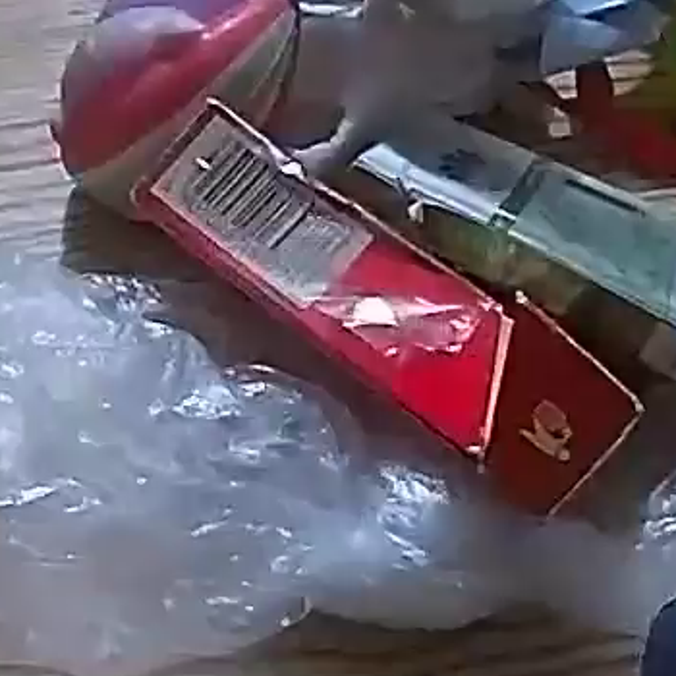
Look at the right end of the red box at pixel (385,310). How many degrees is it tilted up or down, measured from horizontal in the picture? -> Down by 35 deg.
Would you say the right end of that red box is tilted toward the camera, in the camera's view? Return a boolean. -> True
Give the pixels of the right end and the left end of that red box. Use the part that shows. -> (605,465) and (161,157)
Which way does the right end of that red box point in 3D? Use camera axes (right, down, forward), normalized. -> [0.77, 0.55, -0.32]
